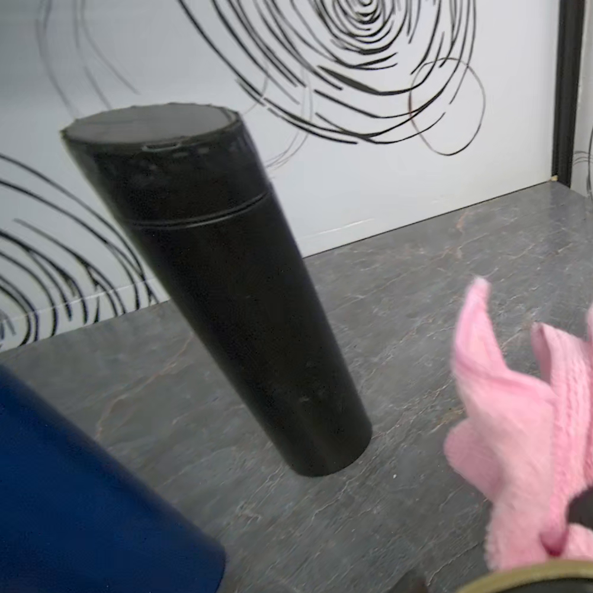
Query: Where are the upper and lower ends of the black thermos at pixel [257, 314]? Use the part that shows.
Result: [131, 106] and [348, 465]
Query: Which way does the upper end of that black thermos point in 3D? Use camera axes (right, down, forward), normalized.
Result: x=-0.33, y=-0.79, z=-0.52
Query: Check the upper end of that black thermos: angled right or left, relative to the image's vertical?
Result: left
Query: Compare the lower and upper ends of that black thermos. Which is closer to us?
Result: upper
